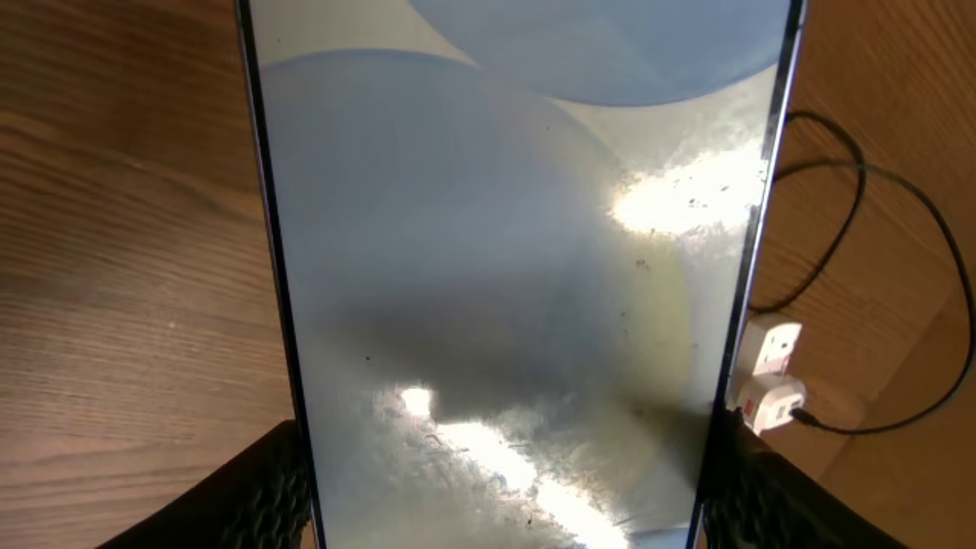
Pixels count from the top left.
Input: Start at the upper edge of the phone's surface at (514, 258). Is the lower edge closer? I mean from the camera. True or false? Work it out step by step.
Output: Normal (right, down, forward): x=0.00, y=0.32, z=-0.95
Result: false
